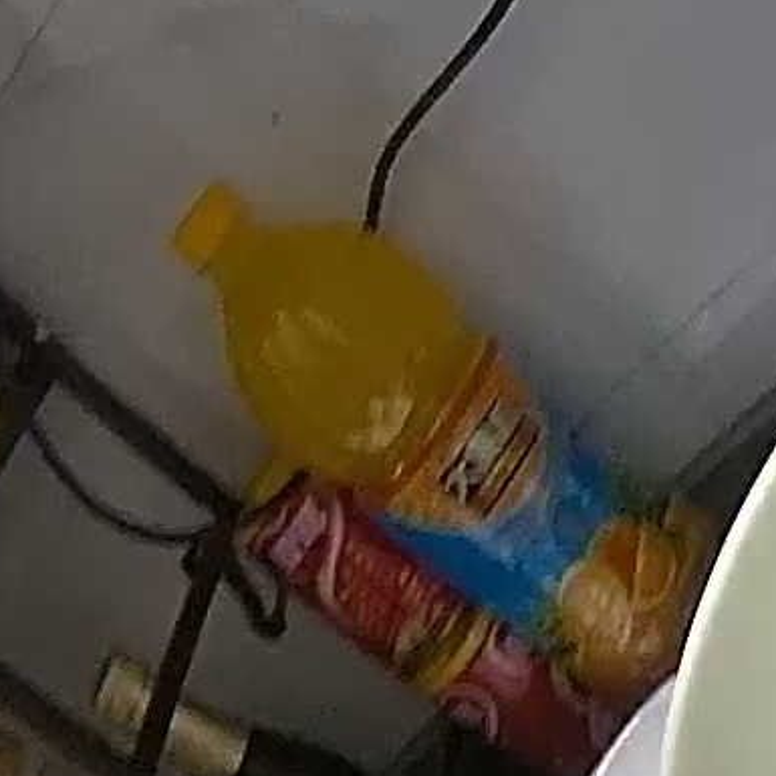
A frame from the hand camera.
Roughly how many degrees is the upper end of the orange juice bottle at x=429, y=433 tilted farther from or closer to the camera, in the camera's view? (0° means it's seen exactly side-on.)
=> closer to the camera by 8°
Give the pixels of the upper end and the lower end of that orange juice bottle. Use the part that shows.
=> x=208, y=184 and x=671, y=667
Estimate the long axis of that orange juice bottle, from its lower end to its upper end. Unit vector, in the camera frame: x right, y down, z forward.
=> (-0.72, -0.68, -0.09)
